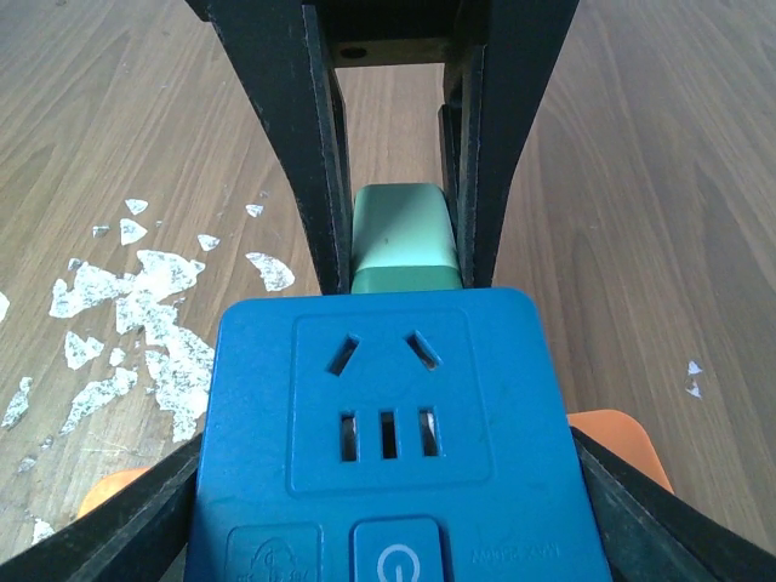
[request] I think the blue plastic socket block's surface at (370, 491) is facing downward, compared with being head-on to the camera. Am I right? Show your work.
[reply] Normal (right, down, forward): [0.02, -0.56, -0.83]
Result: No
